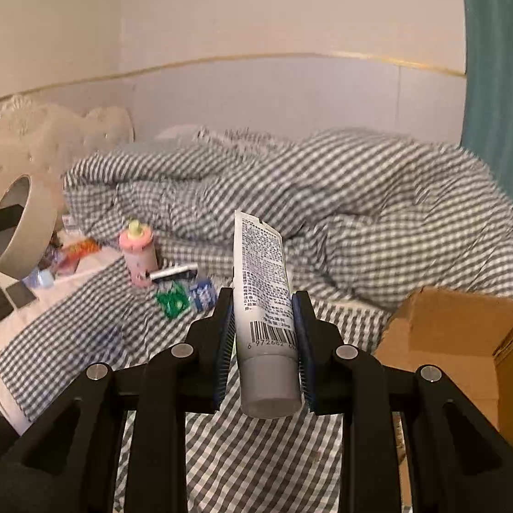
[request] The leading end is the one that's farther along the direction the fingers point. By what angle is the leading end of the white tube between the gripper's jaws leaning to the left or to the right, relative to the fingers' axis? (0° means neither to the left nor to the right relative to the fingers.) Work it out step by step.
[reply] Ends: upper <255, 209>; lower <274, 417>
Axis, lower to upper (right, down, forward): (-0.05, -0.65, 0.75)
Fingers: (0.02, -0.36, 0.93)
Result: left by 4°
